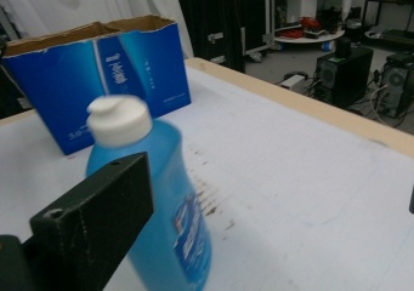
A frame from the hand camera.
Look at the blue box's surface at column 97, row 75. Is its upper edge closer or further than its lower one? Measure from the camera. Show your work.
Normal (right, down, forward): x=0.56, y=0.43, z=-0.71
Result: Closer.

